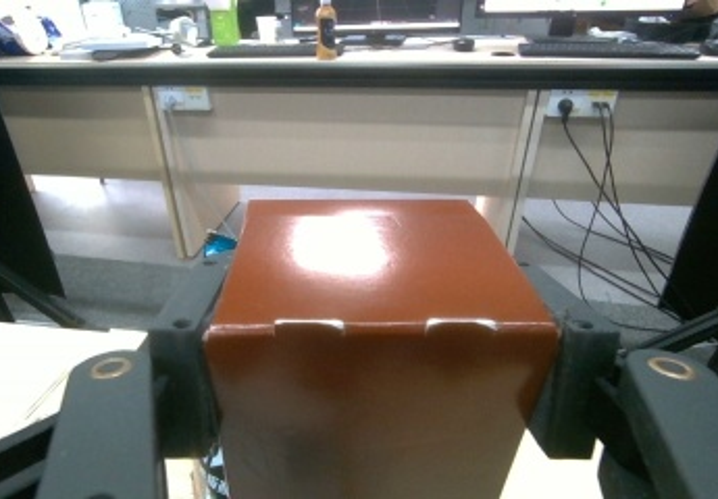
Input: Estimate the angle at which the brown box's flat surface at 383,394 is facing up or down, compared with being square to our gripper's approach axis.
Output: Down by 13 deg
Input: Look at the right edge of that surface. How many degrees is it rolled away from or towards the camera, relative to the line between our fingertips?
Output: Away from the camera by 2 deg
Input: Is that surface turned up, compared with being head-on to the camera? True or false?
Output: False
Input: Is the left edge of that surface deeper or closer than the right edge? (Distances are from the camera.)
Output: Closer
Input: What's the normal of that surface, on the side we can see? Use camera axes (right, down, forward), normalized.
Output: x=0.11, y=0.51, z=-0.85
